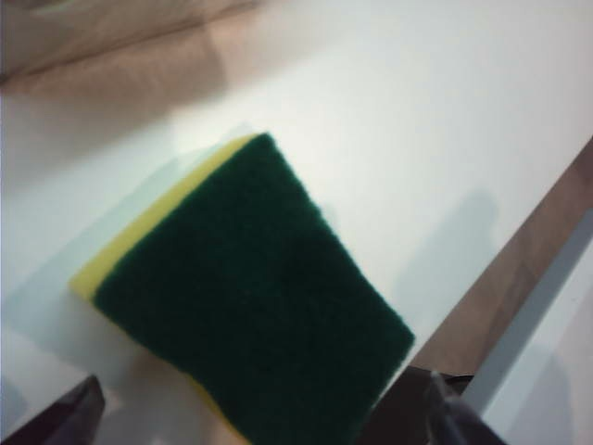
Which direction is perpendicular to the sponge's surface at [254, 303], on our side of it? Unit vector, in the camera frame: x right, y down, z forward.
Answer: [0.58, -0.02, -0.82]
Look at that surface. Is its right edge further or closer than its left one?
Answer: Further.
